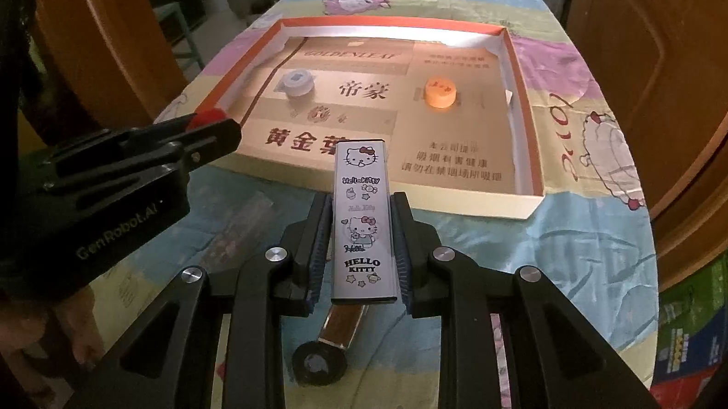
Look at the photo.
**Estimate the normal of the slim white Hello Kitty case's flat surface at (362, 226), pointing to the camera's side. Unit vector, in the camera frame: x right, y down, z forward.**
(-0.03, -0.49, -0.87)

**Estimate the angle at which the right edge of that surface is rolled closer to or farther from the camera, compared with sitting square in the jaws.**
2 deg closer to the camera

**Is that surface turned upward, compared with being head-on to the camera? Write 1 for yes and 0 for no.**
1

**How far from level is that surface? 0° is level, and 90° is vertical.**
4 deg

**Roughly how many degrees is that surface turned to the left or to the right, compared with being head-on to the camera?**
2 deg to the left

